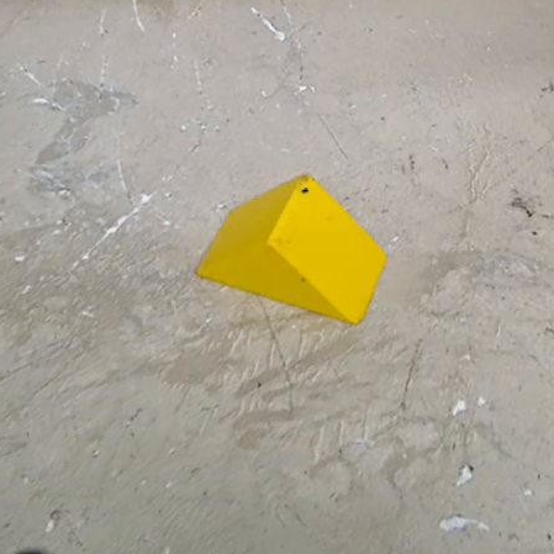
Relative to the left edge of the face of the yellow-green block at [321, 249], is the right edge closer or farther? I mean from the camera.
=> Farther
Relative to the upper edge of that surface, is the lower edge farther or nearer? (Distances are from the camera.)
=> Nearer
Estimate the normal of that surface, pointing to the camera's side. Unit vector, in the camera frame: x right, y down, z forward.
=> x=0.59, y=-0.19, z=-0.79
